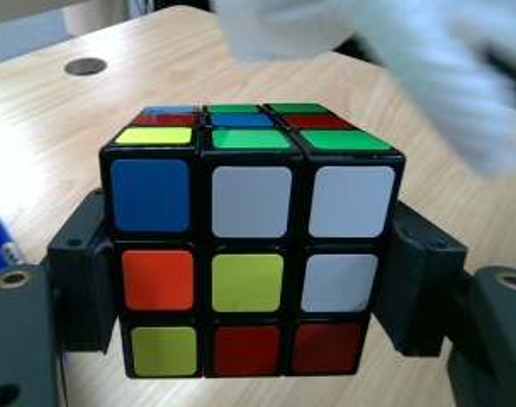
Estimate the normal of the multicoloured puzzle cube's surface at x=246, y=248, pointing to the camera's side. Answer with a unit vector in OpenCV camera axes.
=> (0.15, 0.31, -0.94)
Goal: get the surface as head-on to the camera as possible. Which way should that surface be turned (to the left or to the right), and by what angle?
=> turn it 8° to the left
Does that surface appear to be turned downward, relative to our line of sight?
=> yes
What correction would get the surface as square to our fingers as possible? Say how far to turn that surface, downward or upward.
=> 0°
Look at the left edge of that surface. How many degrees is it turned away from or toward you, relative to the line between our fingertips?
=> 0°
